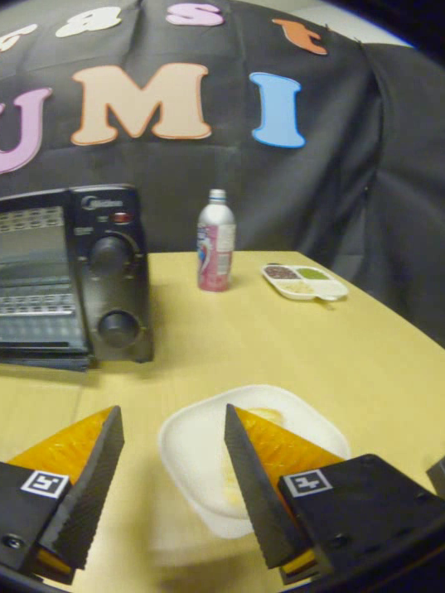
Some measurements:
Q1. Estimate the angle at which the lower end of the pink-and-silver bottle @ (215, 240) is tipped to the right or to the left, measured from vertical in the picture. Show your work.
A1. Ends: lower (213, 291); upper (217, 189)
Result: left by 3°

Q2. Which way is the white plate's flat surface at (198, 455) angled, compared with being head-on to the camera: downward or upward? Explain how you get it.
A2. Normal (right, down, forward): (0.09, -0.88, -0.47)
Result: up

